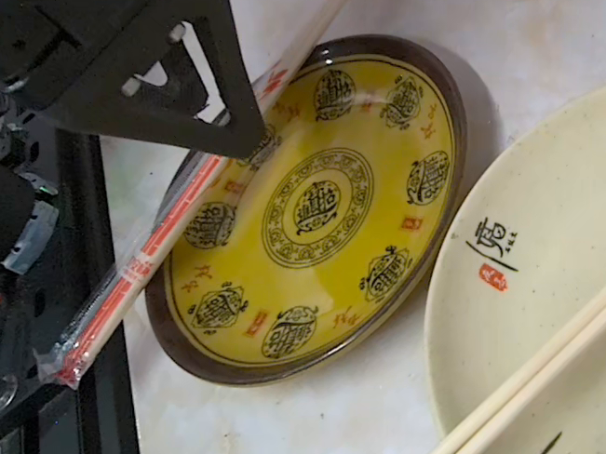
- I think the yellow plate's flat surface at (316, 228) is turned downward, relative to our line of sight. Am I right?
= No
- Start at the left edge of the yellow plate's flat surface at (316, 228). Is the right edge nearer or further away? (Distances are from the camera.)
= Nearer
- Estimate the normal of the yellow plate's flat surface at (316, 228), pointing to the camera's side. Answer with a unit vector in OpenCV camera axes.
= x=-0.59, y=-0.49, z=-0.65
